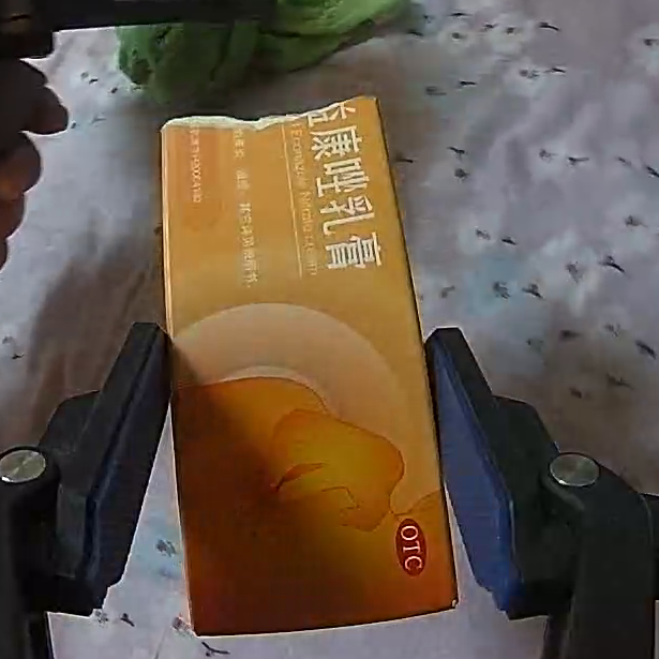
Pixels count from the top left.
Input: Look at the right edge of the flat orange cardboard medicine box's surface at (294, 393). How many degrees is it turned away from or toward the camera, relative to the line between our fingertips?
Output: toward by 5°
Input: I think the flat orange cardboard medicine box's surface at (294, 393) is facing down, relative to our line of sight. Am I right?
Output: no
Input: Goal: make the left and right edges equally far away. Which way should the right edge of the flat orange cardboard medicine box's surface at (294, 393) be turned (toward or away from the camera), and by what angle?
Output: turn it away from the camera by 5°
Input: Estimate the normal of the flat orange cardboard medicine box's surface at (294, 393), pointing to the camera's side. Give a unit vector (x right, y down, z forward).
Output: (-0.03, -0.25, -0.97)
